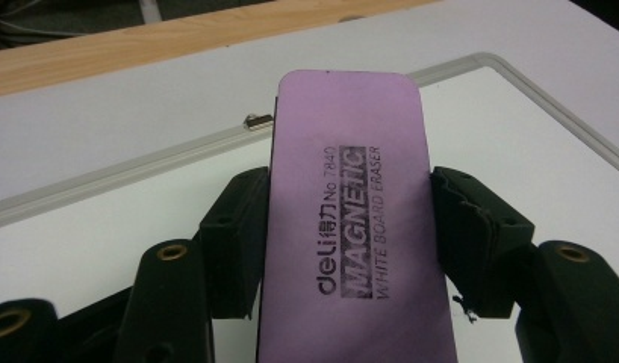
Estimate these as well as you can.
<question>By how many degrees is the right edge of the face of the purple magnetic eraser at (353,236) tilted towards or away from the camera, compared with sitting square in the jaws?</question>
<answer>away by 2 degrees</answer>
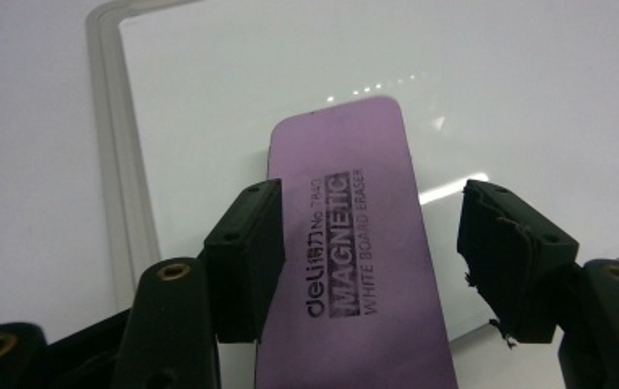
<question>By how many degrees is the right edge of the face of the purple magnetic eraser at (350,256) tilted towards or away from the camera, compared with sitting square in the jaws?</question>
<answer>towards by 7 degrees</answer>
